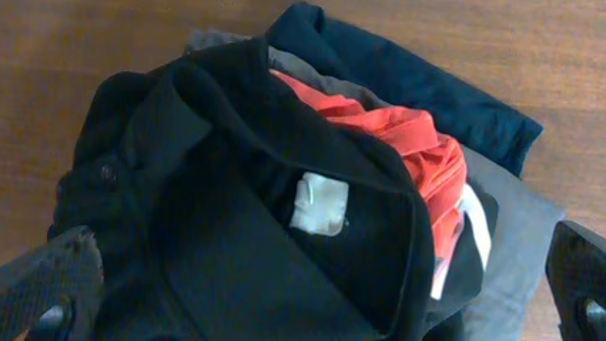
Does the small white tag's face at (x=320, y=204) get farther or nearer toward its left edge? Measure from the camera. nearer
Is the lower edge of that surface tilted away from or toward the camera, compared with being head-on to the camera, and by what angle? toward the camera by 5°
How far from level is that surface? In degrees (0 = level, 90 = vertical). 17°
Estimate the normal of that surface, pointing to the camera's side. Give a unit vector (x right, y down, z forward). x=0.13, y=-0.16, z=-0.98
